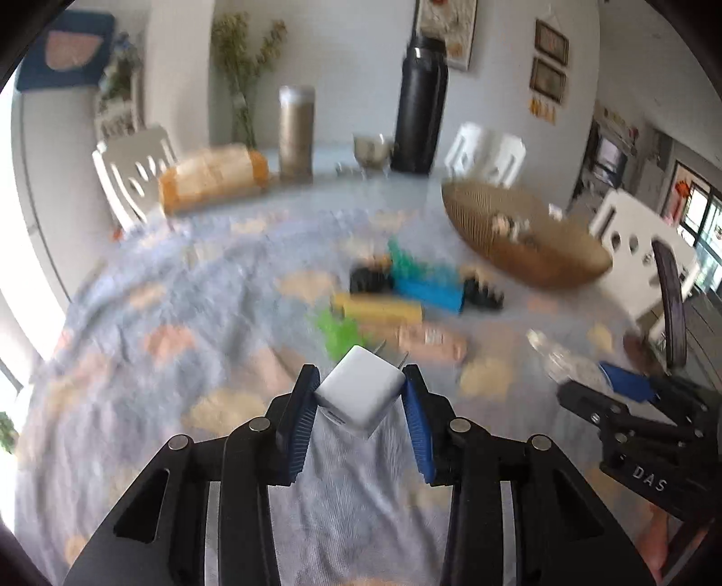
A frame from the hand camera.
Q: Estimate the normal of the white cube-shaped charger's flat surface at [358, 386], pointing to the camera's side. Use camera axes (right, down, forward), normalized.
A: (0.02, -0.67, -0.74)
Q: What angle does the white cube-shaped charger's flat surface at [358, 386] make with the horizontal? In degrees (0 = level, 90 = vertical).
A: 10 degrees
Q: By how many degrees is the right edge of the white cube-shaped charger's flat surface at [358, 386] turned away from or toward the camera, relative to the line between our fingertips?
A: 0 degrees
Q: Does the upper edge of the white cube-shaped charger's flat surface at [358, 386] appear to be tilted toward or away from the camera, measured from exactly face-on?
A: Away
